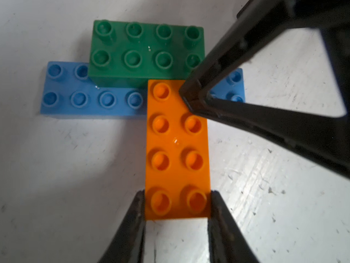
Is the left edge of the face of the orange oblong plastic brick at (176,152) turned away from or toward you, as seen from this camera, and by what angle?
7 degrees toward me
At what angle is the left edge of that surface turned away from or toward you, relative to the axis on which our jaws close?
7 degrees toward me
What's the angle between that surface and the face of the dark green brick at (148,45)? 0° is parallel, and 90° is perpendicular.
3 degrees
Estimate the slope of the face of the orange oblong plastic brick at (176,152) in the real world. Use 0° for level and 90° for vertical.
3 degrees
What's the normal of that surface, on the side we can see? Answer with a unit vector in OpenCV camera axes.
x=0.11, y=-0.10, z=-0.99
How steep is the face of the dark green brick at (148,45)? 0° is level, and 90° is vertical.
0 degrees
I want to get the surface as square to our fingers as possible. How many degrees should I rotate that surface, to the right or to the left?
turn it 8 degrees to the left
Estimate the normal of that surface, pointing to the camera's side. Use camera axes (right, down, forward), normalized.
x=0.09, y=-0.05, z=-0.99
